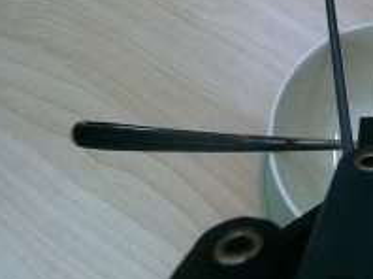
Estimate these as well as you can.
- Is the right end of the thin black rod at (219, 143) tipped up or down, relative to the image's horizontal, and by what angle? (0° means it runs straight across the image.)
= Down by 1°.
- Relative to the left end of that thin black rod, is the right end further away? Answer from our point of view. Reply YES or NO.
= YES
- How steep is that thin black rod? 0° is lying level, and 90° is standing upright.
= 41°.
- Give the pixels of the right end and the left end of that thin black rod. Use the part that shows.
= (340, 145) and (71, 139)
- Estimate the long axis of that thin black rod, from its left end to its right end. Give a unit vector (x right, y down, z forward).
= x=0.93, y=0.07, z=0.35
